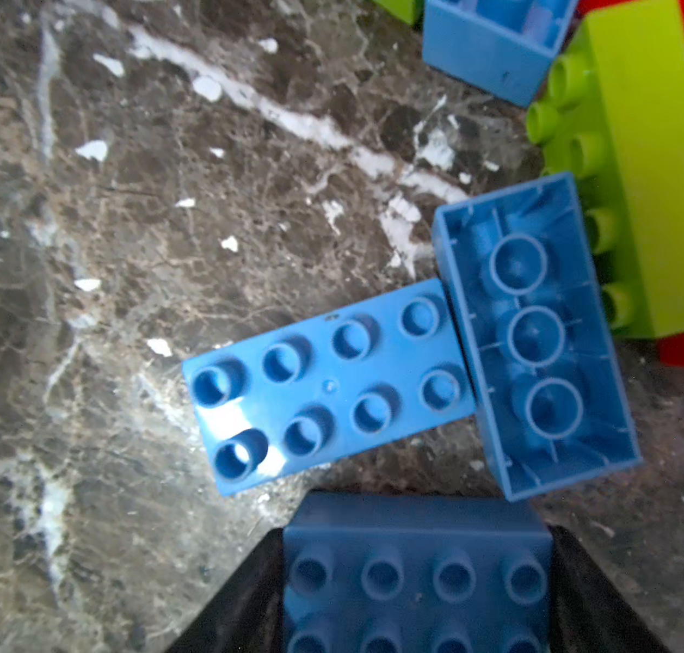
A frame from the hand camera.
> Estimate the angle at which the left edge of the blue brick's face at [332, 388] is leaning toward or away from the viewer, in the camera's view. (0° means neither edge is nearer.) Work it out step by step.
Normal (right, down, forward): (-0.17, 0.00, -0.99)
Result: 11° away from the viewer
